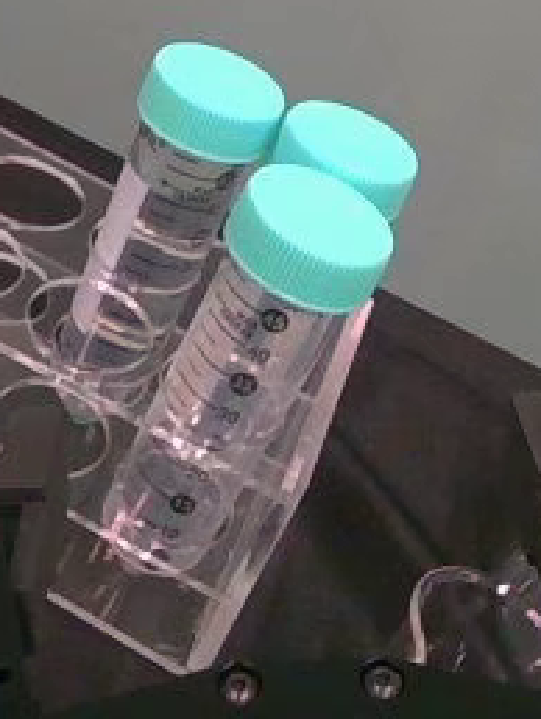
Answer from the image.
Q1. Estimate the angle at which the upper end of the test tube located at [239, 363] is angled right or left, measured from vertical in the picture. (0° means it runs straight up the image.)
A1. right by 26 degrees

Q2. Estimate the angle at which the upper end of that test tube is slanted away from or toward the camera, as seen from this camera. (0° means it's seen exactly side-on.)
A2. toward by 37 degrees

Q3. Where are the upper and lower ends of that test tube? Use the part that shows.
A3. [330, 177] and [138, 566]

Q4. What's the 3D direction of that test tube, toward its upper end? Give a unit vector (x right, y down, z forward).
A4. [0.38, -0.72, -0.57]

